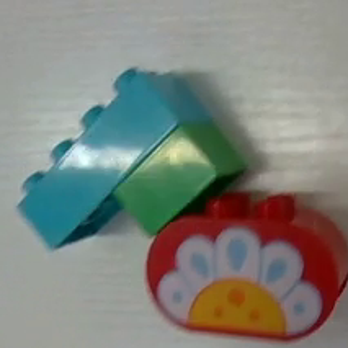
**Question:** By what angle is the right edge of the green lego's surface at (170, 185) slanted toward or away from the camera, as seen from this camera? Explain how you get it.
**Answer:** Normal (right, down, forward): (-0.36, 0.09, -0.93)
Result: 21 degrees toward.

